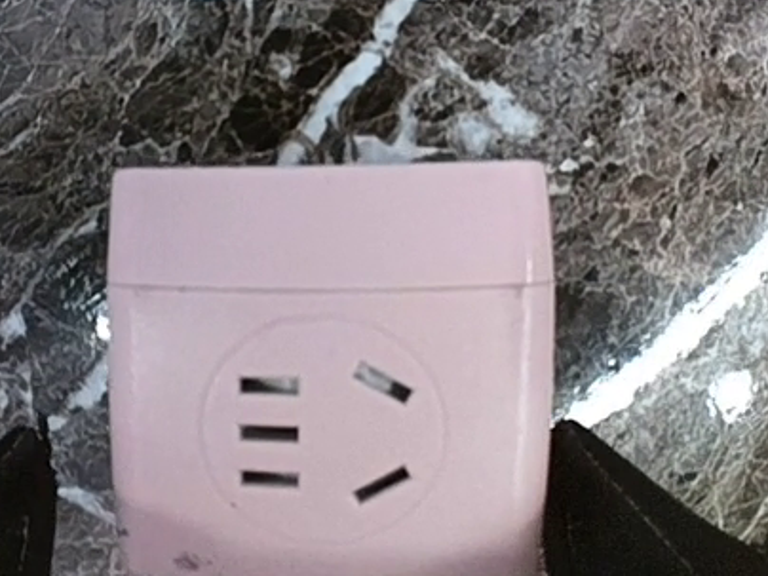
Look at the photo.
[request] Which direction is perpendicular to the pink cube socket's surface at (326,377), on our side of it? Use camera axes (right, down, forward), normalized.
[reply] [0.02, 0.08, -1.00]
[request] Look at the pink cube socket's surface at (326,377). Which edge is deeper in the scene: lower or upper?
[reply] Lower.
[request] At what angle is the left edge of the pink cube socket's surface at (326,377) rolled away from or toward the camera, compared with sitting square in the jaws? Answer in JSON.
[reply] {"direction": "away", "degrees": 6}
